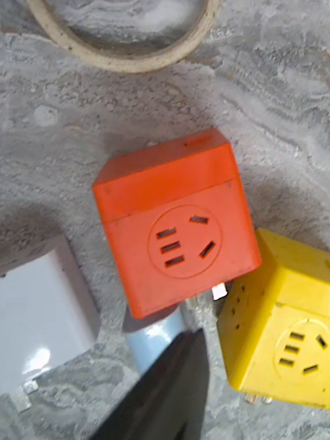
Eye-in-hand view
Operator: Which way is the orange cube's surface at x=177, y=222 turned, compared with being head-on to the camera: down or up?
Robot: down
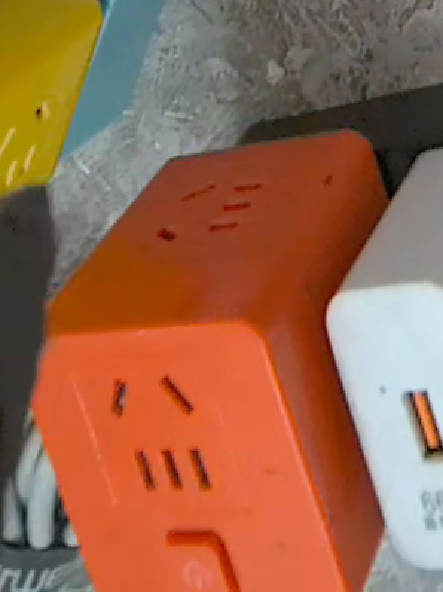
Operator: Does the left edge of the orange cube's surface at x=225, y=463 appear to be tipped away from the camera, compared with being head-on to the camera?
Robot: yep
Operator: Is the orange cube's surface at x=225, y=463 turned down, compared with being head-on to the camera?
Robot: yep
